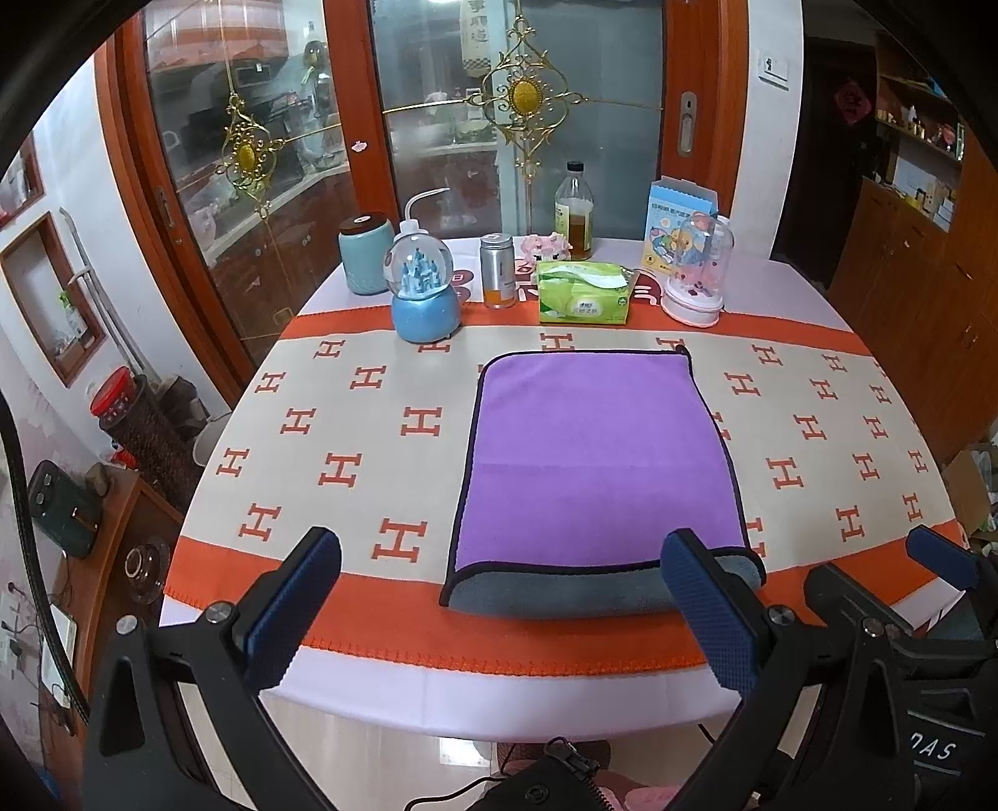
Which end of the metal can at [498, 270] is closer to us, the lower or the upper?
Upper
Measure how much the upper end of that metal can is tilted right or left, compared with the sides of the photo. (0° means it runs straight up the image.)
4° left
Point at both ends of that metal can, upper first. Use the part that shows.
[495, 233] and [500, 308]
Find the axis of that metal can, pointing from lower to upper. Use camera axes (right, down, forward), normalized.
x=-0.06, y=-0.77, z=-0.63
